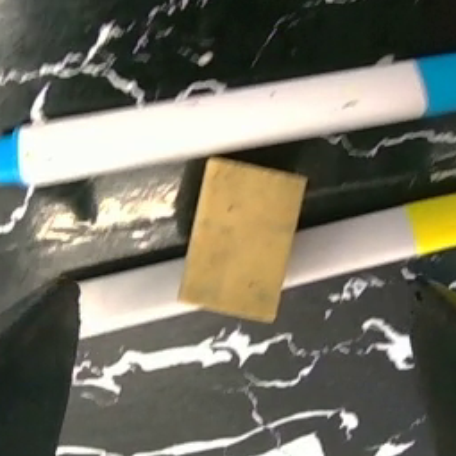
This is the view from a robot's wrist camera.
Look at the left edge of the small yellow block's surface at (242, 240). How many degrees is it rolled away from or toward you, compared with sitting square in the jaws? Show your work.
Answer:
Normal (right, down, forward): x=-0.02, y=0.13, z=-0.99
Line between the fingertips: x=1.00, y=-0.01, z=-0.03
Result: 0 degrees
